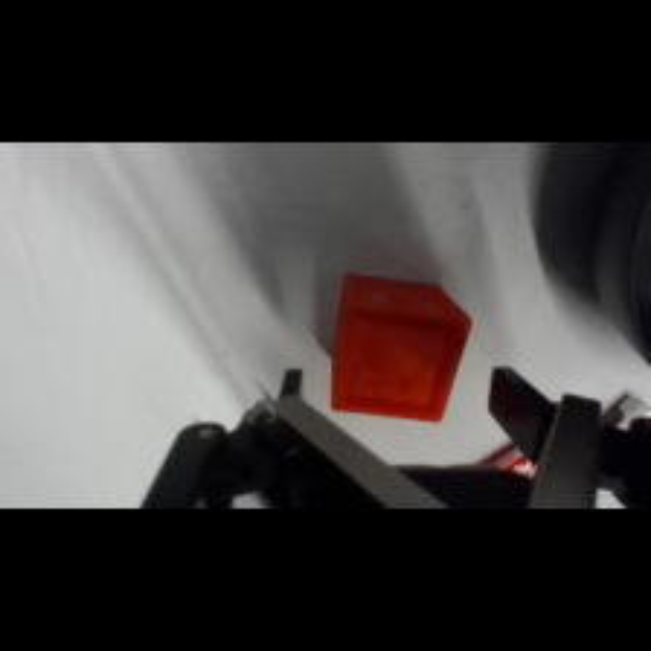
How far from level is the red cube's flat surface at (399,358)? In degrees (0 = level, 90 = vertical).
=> 0 degrees
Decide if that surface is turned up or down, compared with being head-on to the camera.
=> Down
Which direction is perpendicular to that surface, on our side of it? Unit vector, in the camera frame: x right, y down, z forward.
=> x=-0.02, y=0.35, z=-0.94
